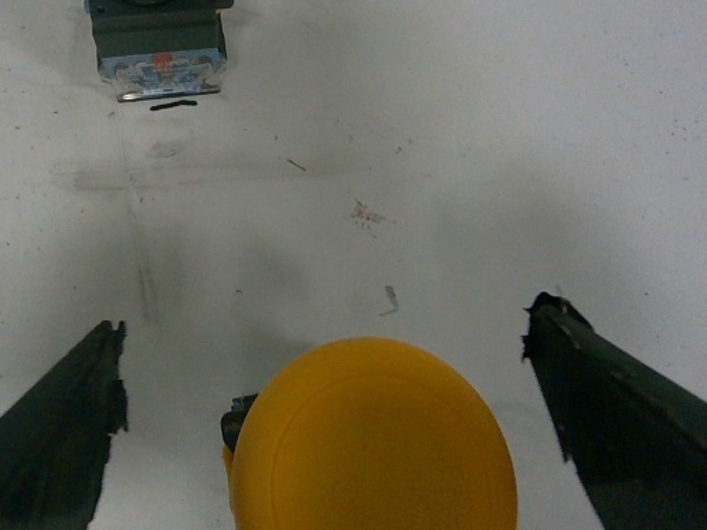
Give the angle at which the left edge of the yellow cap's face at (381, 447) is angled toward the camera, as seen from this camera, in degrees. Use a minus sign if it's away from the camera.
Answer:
12
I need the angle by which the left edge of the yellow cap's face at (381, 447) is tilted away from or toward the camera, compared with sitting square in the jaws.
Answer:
0 degrees
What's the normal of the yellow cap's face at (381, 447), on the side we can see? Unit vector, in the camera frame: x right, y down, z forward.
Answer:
[0.17, -0.25, -0.95]
